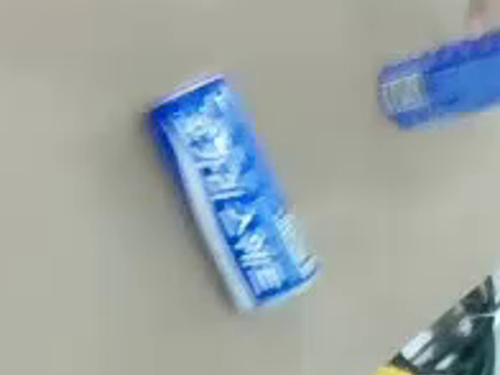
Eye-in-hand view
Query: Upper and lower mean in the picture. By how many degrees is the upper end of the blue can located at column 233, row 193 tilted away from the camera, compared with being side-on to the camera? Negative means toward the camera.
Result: -5
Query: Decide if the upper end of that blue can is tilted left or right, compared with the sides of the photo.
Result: left
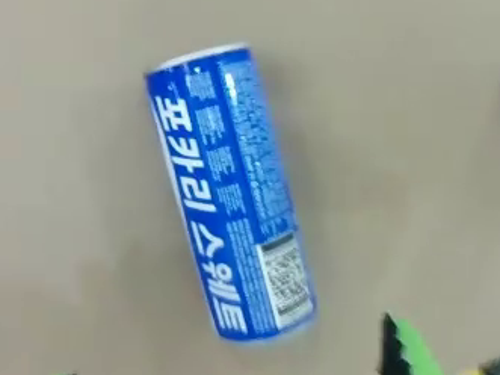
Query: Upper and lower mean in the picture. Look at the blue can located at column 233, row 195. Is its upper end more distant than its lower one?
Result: no
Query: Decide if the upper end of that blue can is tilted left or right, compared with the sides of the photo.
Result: left
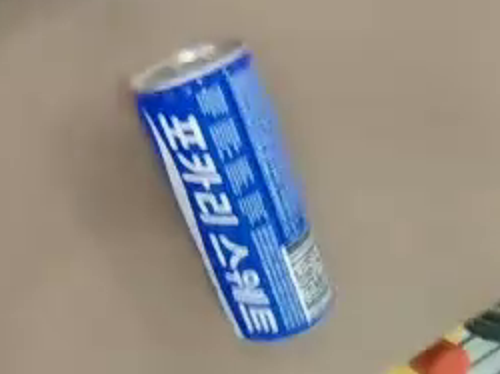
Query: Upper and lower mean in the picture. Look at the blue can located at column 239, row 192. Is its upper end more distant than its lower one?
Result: no
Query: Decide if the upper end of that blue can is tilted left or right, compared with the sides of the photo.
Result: left
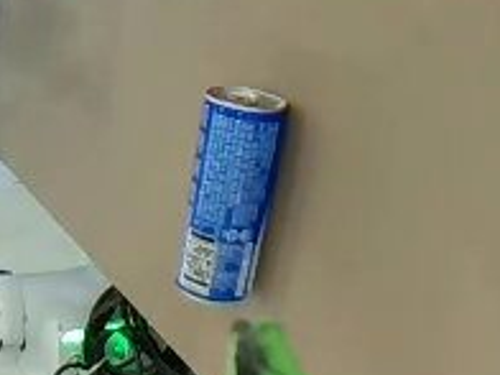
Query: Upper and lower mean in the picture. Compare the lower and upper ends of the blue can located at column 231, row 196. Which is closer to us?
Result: upper
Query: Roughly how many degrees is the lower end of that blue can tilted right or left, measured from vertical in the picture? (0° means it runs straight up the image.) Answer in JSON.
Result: {"direction": "left", "degrees": 10}
